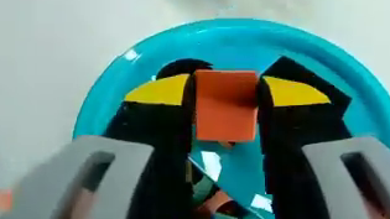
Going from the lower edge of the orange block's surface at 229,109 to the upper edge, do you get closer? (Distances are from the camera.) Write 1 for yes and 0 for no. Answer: 1
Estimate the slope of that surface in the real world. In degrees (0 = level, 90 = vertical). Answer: 38°
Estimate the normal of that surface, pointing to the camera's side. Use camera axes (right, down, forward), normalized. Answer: x=0.03, y=0.17, z=-0.98
